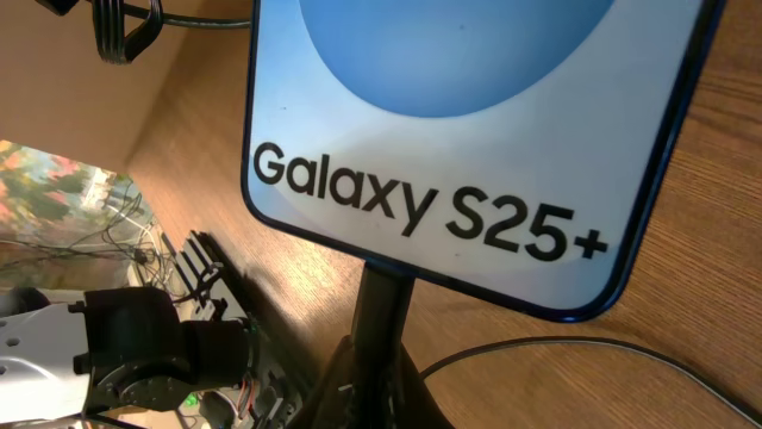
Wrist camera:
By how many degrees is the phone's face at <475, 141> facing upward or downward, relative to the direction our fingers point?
16 degrees upward

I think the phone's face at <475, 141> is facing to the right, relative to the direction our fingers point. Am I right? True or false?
false

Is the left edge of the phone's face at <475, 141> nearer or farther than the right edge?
farther

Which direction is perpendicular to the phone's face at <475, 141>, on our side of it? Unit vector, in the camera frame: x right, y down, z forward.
[-0.41, 0.14, -0.90]

